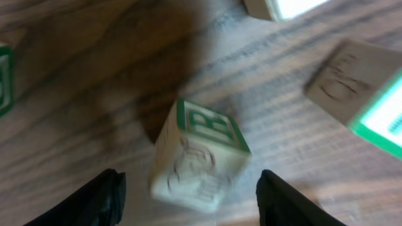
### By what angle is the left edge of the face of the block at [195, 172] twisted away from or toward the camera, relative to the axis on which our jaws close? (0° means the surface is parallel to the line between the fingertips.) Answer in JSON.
{"direction": "toward", "degrees": 3}

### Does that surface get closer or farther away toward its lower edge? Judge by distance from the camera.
Farther away.

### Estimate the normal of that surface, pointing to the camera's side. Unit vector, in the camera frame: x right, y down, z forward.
(0.11, 0.44, -0.89)

